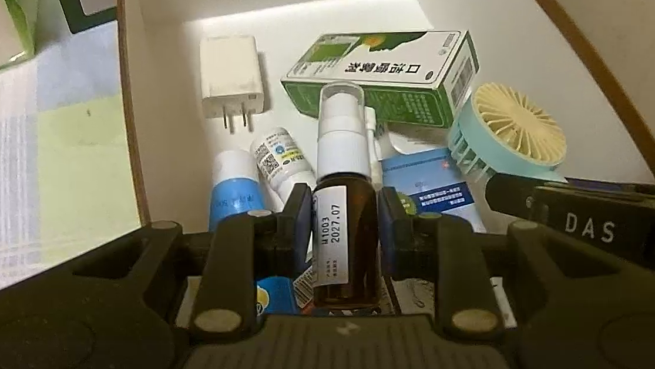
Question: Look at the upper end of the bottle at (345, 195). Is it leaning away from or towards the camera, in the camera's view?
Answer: away

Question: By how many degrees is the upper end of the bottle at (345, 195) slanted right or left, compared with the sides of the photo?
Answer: left by 2 degrees

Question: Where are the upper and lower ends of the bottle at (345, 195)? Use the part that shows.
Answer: (342, 82) and (348, 308)

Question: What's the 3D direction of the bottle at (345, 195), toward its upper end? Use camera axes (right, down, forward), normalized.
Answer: x=0.00, y=-0.85, z=0.52

